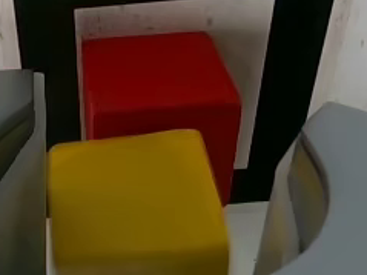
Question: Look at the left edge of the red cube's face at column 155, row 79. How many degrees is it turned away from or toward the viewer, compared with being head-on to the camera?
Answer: 2° toward the viewer

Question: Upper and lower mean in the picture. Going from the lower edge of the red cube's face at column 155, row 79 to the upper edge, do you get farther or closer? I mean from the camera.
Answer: Farther

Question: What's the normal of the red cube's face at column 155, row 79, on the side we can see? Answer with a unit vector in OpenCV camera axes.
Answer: [0.06, -0.77, -0.63]

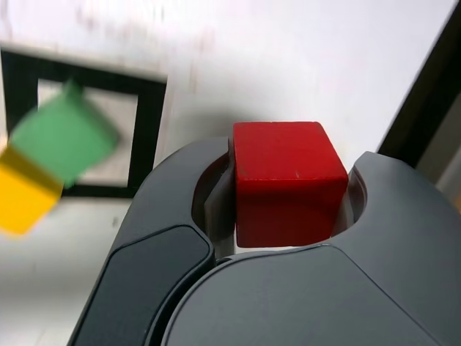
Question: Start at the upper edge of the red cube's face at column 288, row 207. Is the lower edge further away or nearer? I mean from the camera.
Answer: Further away

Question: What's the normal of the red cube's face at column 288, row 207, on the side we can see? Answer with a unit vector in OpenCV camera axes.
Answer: [0.01, 0.58, -0.81]

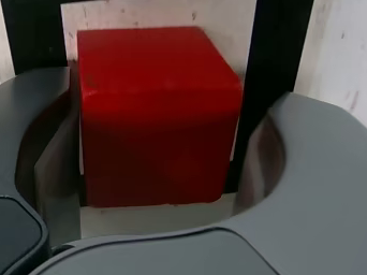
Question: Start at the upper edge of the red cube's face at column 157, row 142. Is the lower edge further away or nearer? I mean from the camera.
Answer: Further away

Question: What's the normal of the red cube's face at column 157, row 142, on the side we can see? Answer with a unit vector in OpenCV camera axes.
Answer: [0.21, 0.52, -0.83]

